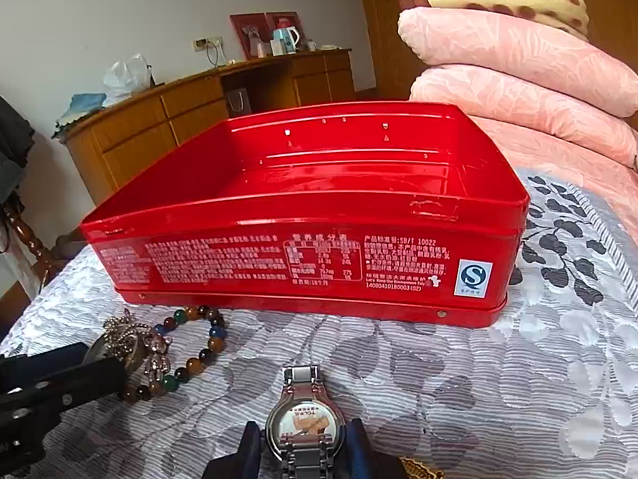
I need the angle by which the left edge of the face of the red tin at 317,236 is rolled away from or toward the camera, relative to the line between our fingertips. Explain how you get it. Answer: Normal (right, down, forward): (-0.22, 0.54, -0.81)
Line between the fingertips: (1.00, 0.01, 0.05)
Result: 15° away.
